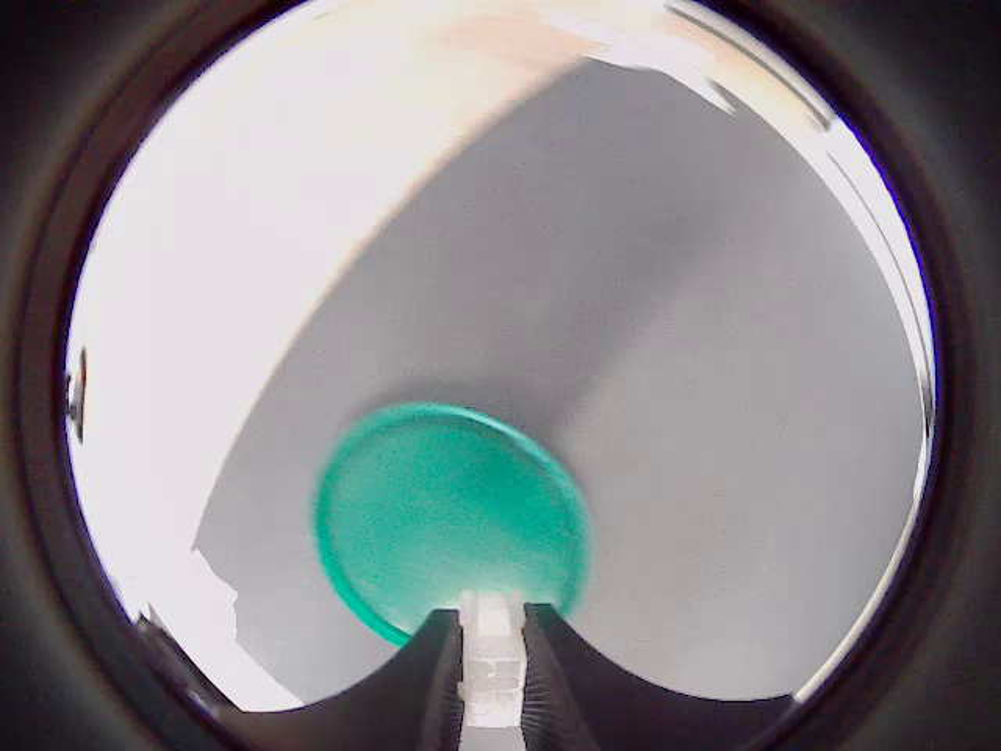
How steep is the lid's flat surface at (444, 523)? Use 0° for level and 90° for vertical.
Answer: 1 degree
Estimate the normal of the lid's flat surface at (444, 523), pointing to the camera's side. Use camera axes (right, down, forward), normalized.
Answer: x=-0.07, y=-0.07, z=-0.99
